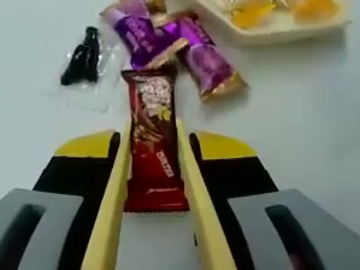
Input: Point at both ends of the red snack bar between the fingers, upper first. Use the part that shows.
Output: (x=153, y=68) and (x=155, y=212)
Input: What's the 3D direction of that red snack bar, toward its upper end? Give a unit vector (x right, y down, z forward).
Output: [-0.07, -0.90, 0.42]
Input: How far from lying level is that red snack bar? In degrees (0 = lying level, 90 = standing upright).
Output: 5°.
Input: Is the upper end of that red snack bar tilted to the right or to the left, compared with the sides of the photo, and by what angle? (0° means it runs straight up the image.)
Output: 1° left.
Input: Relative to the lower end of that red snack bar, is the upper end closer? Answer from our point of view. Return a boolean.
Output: False
